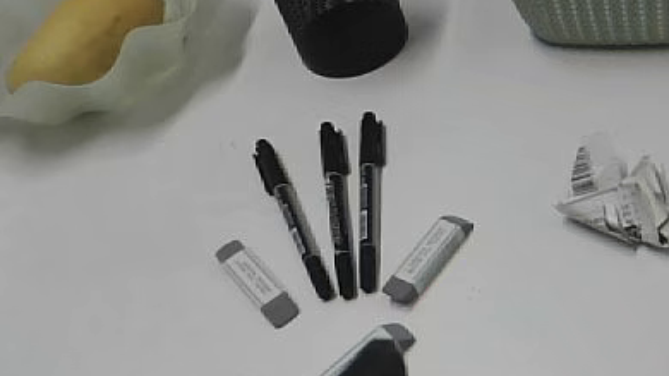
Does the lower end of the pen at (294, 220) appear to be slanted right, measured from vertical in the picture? yes
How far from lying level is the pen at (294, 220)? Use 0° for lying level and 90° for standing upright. 1 degree
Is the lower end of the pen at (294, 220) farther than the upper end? no
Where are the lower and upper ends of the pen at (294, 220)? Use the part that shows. (330, 298) and (258, 140)
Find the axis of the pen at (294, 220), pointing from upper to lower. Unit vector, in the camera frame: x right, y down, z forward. x=0.30, y=0.61, z=-0.74
